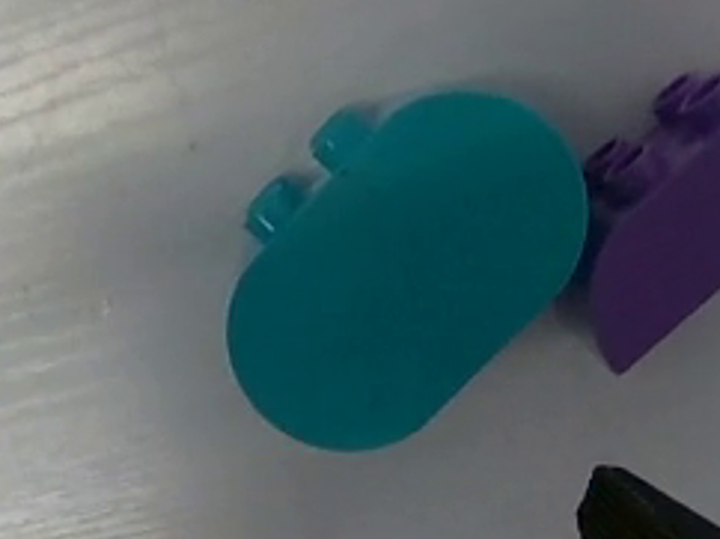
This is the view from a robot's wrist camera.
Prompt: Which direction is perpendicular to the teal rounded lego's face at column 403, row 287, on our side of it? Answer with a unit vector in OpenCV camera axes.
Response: (0.03, 0.19, -0.98)

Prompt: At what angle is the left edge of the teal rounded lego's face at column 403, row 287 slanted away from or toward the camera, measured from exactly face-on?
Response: Toward the camera by 4 degrees

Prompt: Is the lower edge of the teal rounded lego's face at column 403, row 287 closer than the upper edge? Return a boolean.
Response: False

